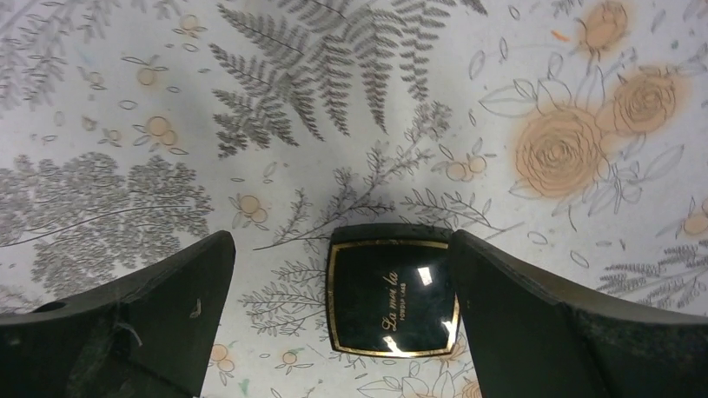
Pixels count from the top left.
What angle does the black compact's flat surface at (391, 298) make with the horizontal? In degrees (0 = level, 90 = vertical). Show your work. Normal (right, down, forward): x=-0.04, y=0.26, z=-0.97
Up: x=-0.05, y=0.26, z=-0.96
Result: 0 degrees
